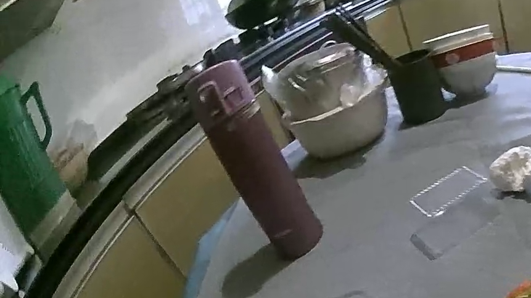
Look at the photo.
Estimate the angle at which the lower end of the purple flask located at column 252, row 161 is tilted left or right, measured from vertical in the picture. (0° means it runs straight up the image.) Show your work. Ends: lower column 306, row 253; upper column 207, row 64
Result: 28 degrees right
